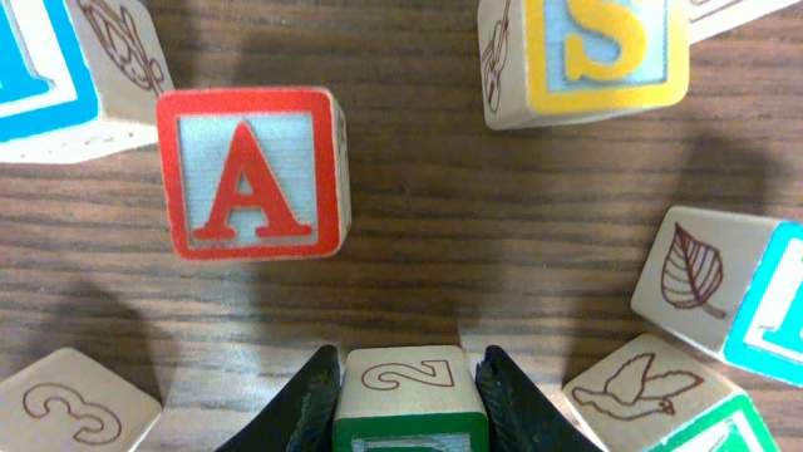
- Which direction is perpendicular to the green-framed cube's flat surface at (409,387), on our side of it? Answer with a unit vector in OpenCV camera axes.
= (-0.04, -0.99, -0.12)
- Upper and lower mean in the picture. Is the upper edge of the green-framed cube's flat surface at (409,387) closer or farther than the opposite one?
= farther
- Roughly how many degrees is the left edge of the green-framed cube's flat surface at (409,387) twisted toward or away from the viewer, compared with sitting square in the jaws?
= 3 degrees away
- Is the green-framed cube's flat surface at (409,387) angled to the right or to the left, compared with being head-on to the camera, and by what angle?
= 4 degrees left
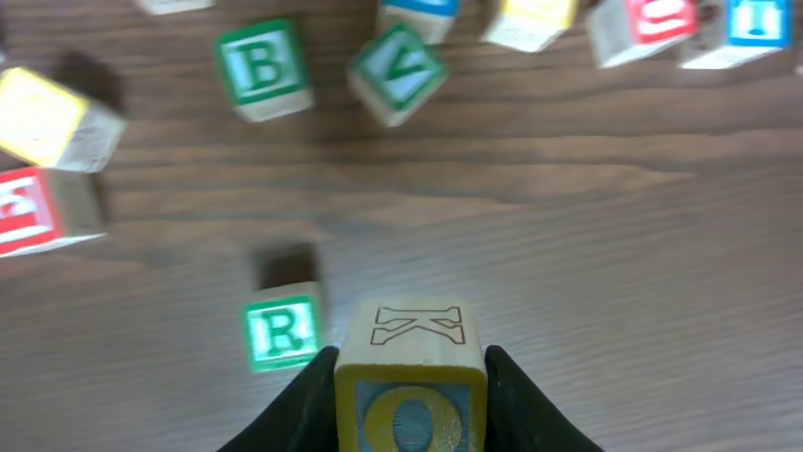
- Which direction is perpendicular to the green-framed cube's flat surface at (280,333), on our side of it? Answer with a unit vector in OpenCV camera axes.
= (0.09, 0.03, -1.00)
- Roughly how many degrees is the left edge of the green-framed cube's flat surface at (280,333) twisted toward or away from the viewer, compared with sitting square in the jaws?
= 5 degrees toward
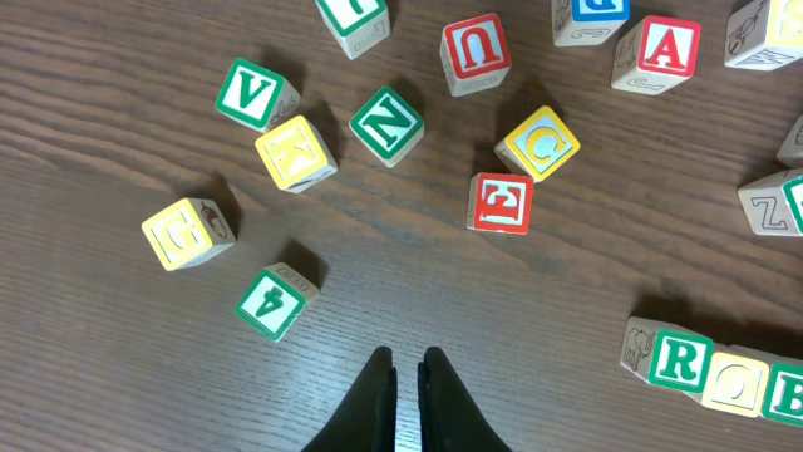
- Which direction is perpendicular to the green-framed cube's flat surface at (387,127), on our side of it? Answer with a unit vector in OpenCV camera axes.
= (-0.02, 0.01, -1.00)
